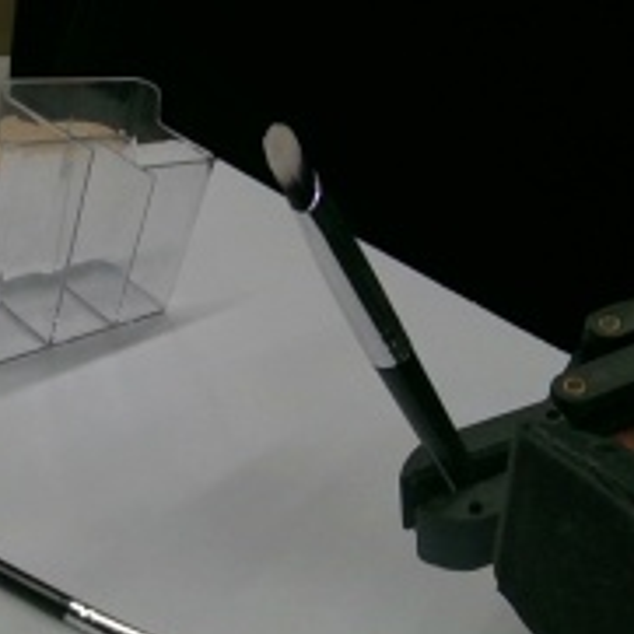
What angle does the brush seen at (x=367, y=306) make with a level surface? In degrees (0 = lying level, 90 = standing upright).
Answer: 42 deg
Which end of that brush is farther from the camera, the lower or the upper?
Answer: lower
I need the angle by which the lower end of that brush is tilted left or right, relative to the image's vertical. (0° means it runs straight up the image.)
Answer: right by 28 deg
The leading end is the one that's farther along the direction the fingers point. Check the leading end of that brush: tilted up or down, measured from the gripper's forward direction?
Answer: down
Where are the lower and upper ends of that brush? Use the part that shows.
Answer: (x=464, y=486) and (x=269, y=127)
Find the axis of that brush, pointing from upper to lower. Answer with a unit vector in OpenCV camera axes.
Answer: (0.37, 0.59, 0.72)
